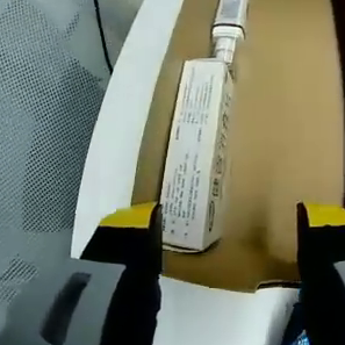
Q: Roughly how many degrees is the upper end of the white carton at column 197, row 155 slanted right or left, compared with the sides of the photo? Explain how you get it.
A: Ends: upper column 208, row 59; lower column 188, row 251
Result: right by 6 degrees
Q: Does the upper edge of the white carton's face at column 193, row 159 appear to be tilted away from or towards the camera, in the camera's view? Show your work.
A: Normal (right, down, forward): (-0.28, -0.13, -0.95)
Result: away
